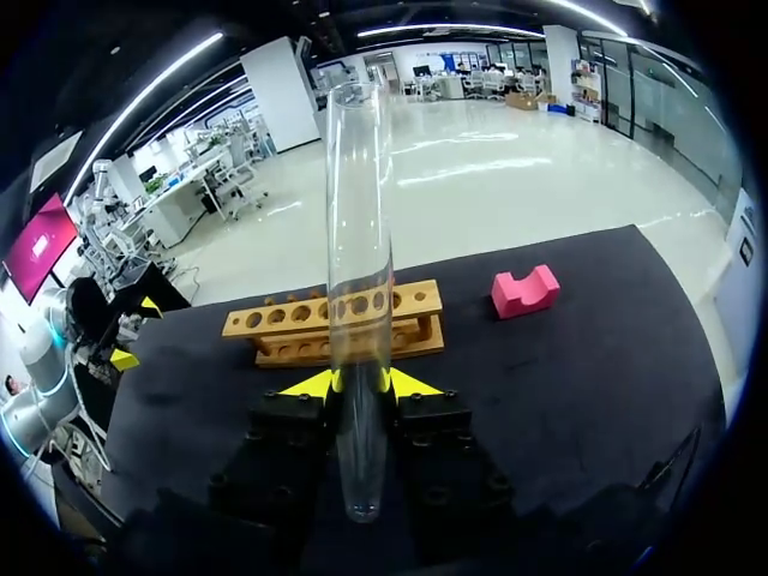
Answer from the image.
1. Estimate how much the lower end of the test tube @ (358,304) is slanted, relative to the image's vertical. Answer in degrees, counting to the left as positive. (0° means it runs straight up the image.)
-1
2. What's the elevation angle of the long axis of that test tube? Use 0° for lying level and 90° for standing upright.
38 degrees.
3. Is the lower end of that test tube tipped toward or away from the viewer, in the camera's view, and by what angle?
0 degrees.
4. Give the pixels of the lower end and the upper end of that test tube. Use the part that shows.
(364,522) and (358,83)
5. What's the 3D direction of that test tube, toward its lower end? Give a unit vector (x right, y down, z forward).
[0.02, 1.00, -0.06]
